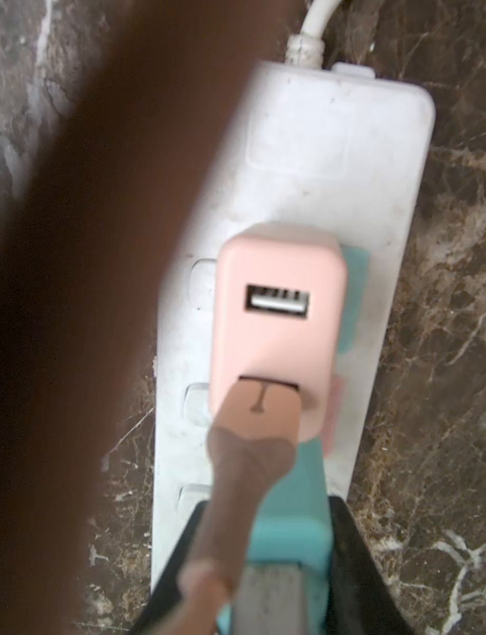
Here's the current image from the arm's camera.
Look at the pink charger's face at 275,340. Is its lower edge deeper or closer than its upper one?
deeper
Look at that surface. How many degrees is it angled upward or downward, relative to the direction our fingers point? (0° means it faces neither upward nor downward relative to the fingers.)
12° upward
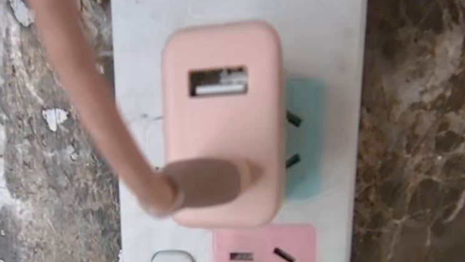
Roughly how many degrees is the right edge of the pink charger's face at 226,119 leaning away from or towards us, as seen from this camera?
5° towards us
